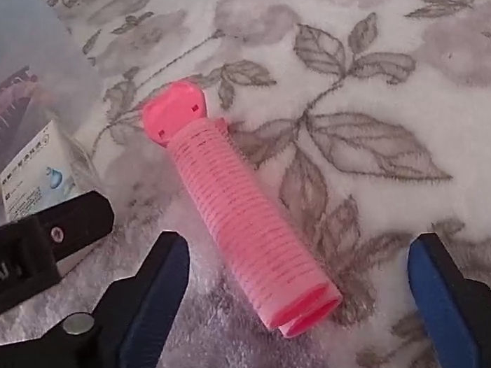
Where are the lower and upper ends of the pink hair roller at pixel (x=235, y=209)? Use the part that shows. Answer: (x=312, y=327) and (x=164, y=87)
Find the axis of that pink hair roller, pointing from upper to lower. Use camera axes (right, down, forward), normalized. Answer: x=0.42, y=0.63, z=-0.65
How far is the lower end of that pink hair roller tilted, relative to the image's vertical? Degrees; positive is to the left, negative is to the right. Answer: -32
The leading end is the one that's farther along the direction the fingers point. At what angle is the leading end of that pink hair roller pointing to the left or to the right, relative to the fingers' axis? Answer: Left by 32°.
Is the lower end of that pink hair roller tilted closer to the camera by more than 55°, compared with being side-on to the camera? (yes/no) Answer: No.
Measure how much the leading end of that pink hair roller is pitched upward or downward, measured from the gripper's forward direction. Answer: Up by 23°.
